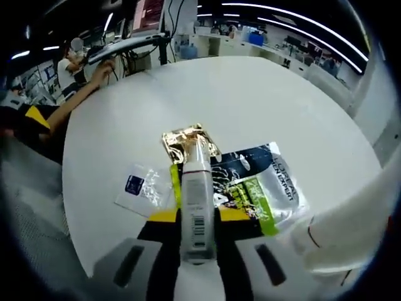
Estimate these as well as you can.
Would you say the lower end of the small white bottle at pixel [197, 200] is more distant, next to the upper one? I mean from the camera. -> no
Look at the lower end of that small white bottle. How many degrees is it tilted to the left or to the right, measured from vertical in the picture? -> 0°
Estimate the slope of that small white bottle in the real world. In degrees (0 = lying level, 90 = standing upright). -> 3°
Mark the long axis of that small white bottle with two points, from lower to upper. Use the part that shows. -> [198, 263] and [197, 136]
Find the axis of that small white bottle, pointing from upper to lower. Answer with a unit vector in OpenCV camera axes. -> x=0.02, y=0.77, z=-0.64
